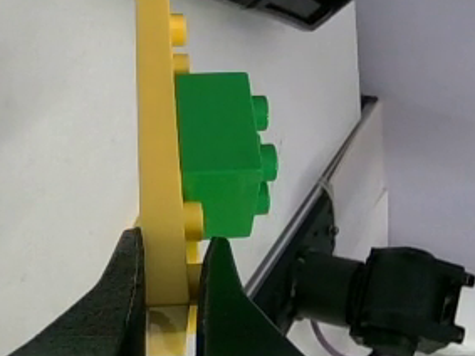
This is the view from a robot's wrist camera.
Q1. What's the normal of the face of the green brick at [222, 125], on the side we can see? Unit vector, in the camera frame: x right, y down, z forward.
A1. [0.05, -0.52, -0.85]

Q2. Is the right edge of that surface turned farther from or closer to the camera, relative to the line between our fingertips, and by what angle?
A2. Farther from the camera by 1°.

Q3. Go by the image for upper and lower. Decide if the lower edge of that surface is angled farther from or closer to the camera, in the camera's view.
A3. Closer to the camera.

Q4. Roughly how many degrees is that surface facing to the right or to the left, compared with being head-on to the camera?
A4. To the right by 2°.

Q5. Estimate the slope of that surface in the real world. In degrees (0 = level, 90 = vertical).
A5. 69°.

